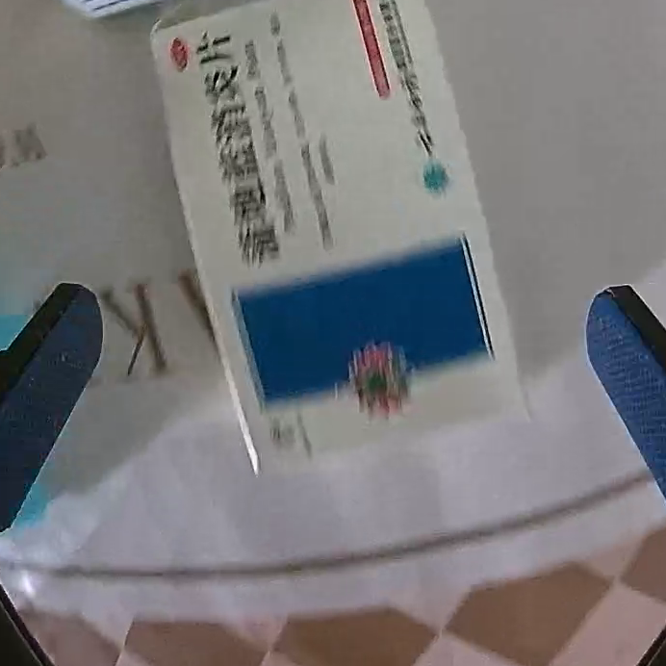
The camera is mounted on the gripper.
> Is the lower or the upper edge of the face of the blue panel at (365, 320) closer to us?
Upper
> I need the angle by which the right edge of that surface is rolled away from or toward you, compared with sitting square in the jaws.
Toward by 3 degrees
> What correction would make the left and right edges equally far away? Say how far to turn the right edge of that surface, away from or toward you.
Turn it away from me by 1 degree
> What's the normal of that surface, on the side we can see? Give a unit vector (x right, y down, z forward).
(-0.08, 0.25, -0.96)
